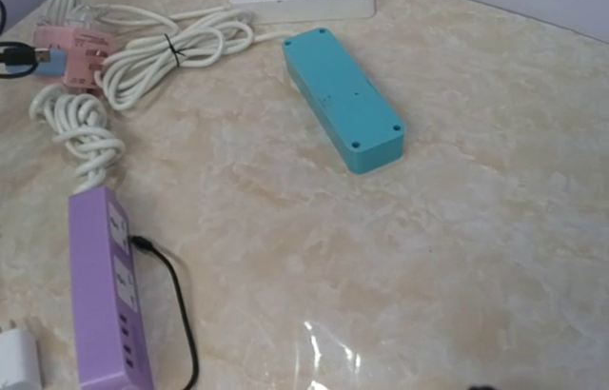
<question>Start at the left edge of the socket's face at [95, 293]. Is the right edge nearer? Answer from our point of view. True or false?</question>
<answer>True.</answer>
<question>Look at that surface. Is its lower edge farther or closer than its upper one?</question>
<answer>Closer.</answer>
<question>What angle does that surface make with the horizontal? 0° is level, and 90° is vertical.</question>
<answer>1 degree.</answer>
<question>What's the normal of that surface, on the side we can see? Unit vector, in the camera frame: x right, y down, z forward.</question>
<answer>(-0.11, -0.56, -0.82)</answer>
